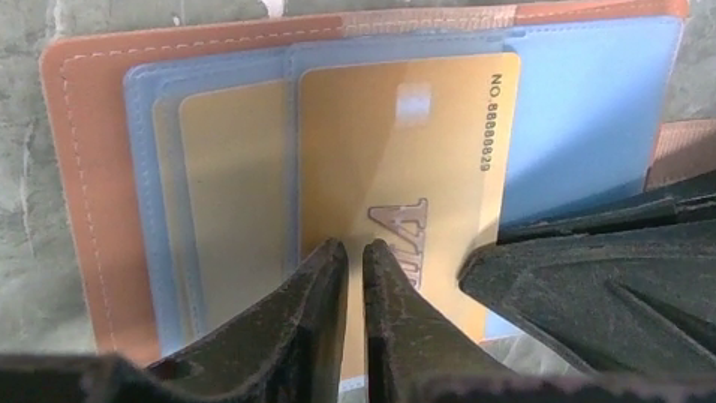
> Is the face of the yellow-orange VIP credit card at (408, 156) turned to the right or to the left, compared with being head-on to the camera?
to the right
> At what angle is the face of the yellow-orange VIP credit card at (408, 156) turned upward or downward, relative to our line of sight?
23 deg downward
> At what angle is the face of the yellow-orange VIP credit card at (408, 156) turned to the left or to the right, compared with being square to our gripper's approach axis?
26 deg to the right
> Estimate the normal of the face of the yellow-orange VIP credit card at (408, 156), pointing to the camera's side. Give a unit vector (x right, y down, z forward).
x=0.36, y=0.41, z=-0.84
